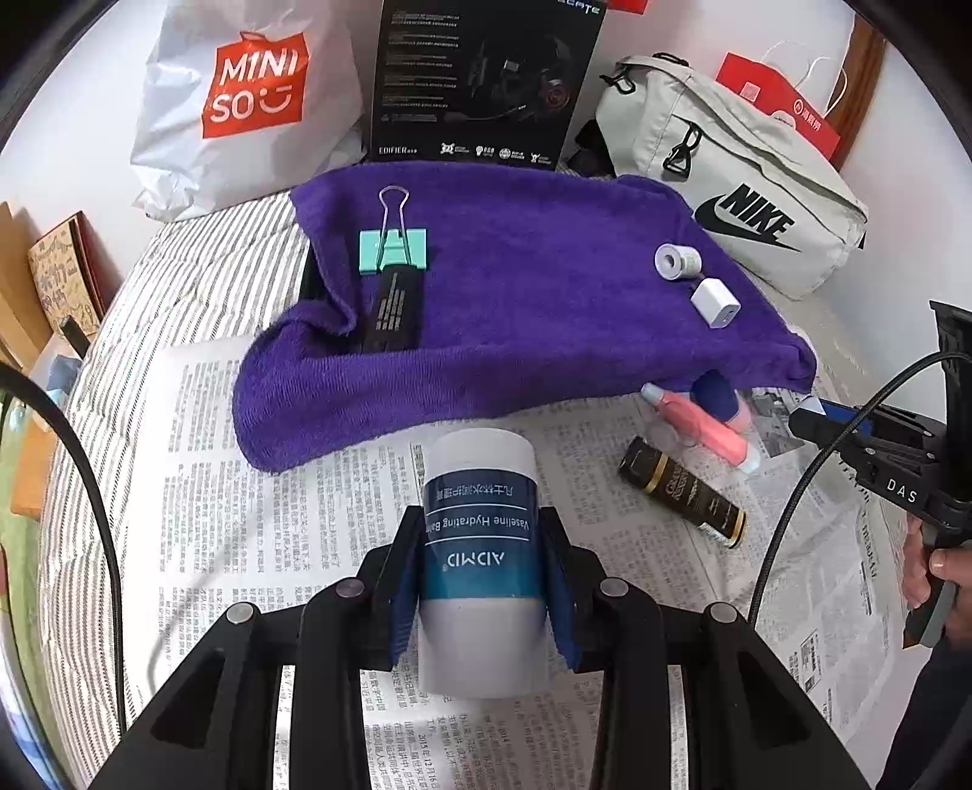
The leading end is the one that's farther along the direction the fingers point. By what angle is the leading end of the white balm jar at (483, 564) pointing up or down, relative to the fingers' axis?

up by 47 degrees

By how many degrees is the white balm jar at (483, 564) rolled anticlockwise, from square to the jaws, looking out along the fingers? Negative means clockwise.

1

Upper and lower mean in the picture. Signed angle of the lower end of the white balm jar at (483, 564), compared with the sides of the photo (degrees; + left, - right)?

-1

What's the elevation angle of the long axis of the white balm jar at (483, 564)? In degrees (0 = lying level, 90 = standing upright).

2 degrees

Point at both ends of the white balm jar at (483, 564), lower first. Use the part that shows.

(486, 699) and (481, 427)

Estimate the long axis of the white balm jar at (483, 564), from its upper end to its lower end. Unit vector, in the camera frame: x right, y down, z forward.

[0.02, 0.85, -0.52]

